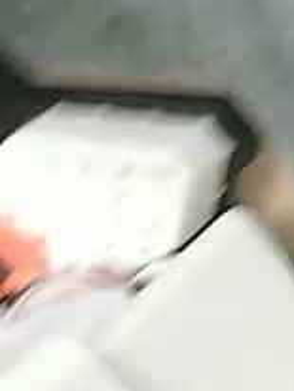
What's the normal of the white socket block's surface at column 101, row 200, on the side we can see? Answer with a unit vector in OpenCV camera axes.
(-0.54, 0.52, -0.66)
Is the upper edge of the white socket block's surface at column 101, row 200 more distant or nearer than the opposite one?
Nearer.
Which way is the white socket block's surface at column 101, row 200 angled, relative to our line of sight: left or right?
Left.
